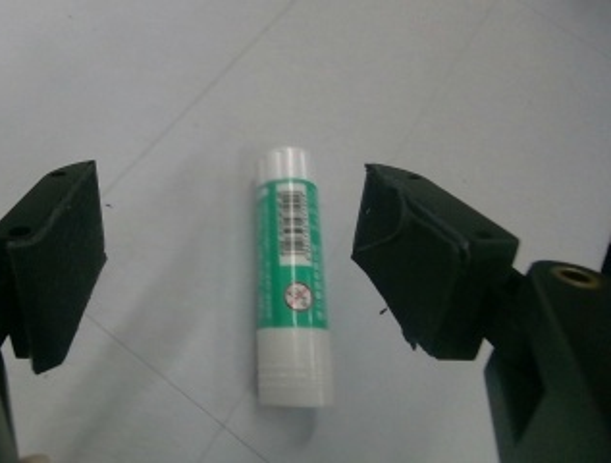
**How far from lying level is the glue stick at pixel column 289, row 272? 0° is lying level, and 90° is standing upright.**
6°.

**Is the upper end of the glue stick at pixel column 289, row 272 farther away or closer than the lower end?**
Farther away.

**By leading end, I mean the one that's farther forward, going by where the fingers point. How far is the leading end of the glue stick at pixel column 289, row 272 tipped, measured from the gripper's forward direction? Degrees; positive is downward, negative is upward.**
-58

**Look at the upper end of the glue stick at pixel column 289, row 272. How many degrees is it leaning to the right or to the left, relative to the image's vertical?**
To the left by 4°.

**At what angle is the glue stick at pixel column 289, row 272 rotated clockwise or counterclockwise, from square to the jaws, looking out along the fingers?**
Counterclockwise by 1°.

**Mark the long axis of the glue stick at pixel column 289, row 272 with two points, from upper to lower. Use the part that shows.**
column 281, row 147 and column 298, row 405

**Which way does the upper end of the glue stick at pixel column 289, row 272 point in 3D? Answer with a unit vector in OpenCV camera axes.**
(-0.07, -0.97, 0.23)

